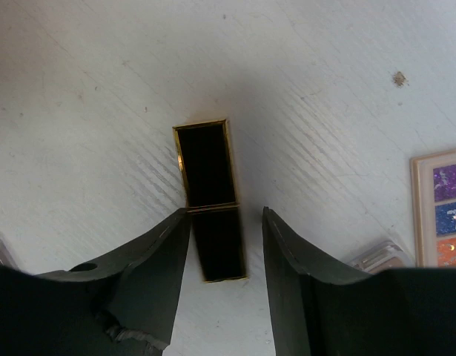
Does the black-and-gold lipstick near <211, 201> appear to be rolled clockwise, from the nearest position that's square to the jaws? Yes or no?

no

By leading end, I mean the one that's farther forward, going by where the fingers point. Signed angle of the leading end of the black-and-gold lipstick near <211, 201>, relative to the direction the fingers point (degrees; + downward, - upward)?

-55

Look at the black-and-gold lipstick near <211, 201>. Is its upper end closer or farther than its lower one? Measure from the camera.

closer

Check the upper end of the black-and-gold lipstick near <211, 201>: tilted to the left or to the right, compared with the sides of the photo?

left

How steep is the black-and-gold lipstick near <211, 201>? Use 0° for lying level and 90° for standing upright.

1°

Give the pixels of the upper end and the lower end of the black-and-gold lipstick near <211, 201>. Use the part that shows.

<195, 123> and <228, 281>

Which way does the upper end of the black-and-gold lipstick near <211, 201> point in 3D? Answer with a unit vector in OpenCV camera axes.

(-0.18, -0.95, -0.25)

